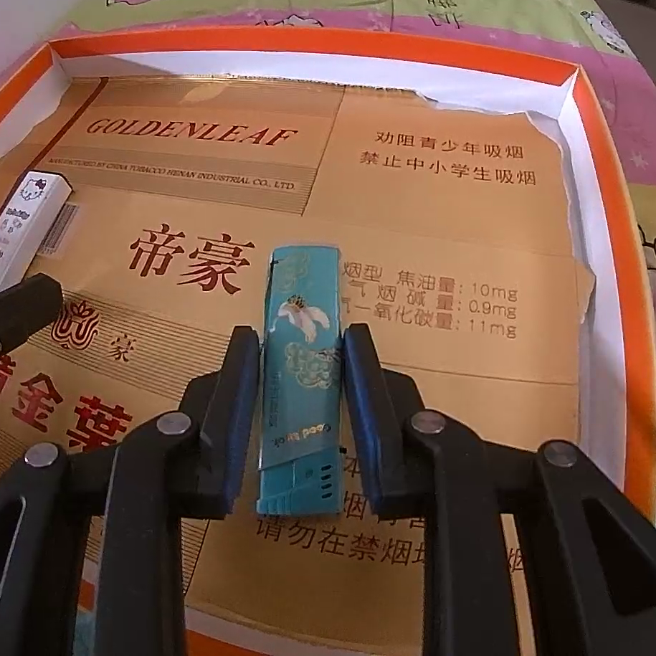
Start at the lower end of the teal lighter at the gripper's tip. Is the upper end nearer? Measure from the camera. Nope
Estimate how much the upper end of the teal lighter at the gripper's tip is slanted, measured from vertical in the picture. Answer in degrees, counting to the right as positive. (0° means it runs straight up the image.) 1
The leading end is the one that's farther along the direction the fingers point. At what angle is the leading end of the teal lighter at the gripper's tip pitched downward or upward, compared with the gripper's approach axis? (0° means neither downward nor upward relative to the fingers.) Upward by 43 degrees
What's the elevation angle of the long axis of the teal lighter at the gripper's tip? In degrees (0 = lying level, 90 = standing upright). 6 degrees
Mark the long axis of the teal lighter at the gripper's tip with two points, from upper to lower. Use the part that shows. (304,246) and (301,515)
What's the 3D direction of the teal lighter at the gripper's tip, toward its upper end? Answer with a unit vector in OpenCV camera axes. (-0.01, -0.95, 0.31)
